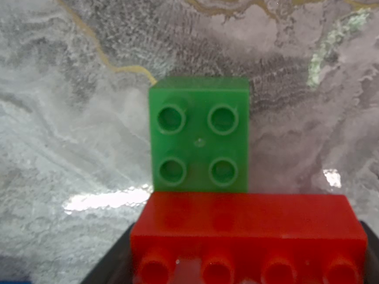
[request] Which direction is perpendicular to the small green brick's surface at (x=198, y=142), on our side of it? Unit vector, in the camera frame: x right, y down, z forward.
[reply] [-0.18, 0.34, -0.92]
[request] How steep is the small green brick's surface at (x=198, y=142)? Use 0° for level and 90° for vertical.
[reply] 2 degrees
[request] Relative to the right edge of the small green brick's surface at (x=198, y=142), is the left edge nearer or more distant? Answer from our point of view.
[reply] More distant
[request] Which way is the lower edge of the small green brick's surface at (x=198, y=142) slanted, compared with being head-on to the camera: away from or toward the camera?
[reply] Away from the camera
